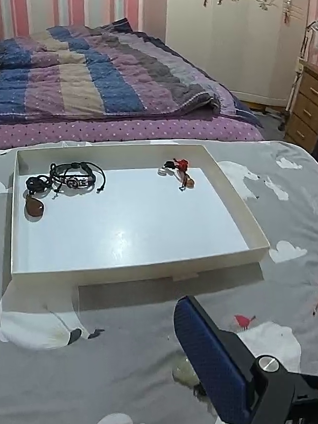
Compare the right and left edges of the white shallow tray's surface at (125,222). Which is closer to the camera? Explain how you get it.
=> Normal (right, down, forward): (0.22, -0.70, -0.68)
Result: The left edge.
